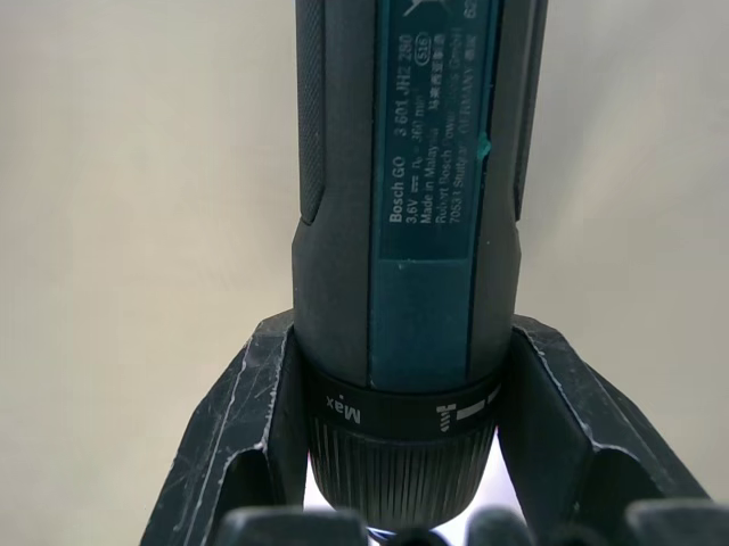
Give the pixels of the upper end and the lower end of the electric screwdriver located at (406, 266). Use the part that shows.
(419, 0) and (391, 530)

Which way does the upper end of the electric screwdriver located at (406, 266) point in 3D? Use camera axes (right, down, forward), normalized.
(0.02, -0.96, -0.29)

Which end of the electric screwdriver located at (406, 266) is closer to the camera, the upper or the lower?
the upper end

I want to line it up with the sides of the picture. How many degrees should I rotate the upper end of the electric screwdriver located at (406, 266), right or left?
turn it 3 deg left

